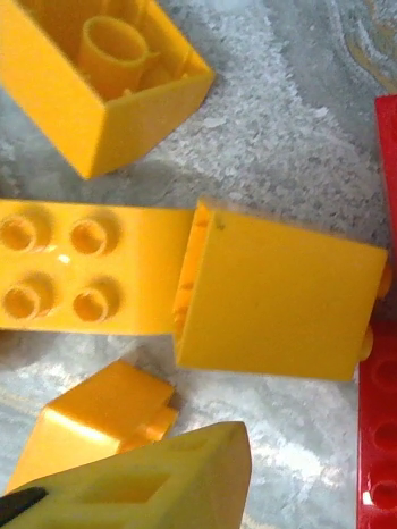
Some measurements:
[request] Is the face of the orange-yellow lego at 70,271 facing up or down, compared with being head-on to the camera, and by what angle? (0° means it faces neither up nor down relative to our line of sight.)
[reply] 8 degrees down
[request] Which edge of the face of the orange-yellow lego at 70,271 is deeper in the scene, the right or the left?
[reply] The left edge
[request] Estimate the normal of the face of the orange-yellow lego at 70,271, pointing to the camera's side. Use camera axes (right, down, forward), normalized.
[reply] (-0.31, 0.10, -0.95)
